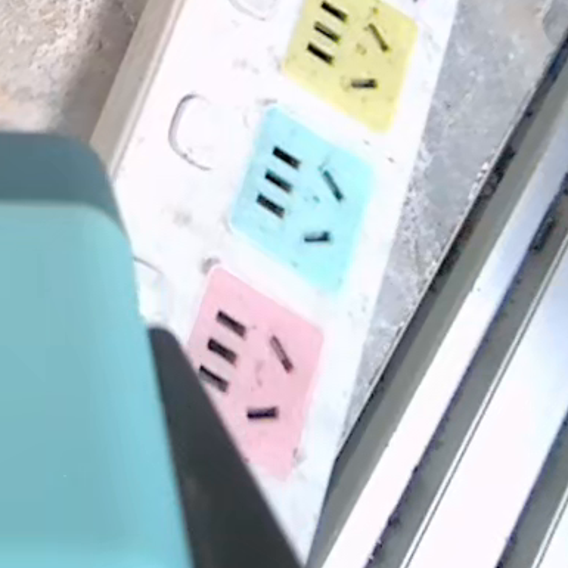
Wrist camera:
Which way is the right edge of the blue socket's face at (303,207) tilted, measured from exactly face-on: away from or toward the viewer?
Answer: Away from the viewer.
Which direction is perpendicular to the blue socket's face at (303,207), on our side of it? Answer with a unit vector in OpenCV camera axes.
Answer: x=0.48, y=0.04, z=-0.88
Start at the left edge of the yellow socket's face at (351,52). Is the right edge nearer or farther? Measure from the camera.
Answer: Farther.
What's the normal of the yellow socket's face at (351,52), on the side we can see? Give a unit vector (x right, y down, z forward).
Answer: x=0.48, y=0.03, z=-0.88
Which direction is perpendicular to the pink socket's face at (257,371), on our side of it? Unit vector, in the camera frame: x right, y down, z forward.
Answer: x=0.47, y=0.03, z=-0.88
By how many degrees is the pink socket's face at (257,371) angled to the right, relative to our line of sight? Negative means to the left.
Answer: 27
